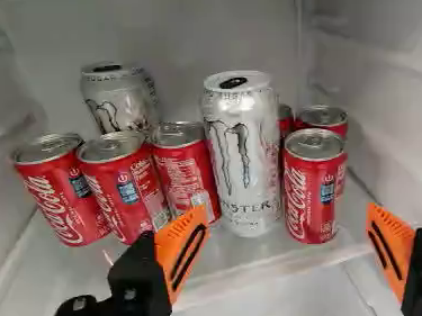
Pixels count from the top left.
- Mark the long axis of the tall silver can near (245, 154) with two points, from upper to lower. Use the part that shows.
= (237, 71) and (253, 236)
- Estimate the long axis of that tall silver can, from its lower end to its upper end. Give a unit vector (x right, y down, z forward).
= x=-0.14, y=-0.88, z=-0.45
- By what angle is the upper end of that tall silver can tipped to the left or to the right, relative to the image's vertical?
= left by 6 degrees
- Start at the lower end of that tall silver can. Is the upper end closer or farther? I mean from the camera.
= closer
